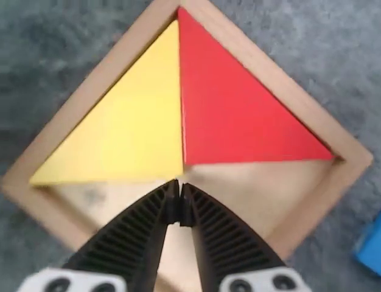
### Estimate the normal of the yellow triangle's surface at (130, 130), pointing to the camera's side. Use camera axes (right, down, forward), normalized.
[-0.01, 0.05, -1.00]

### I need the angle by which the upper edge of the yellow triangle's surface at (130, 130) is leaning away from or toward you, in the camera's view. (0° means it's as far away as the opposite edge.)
0 degrees

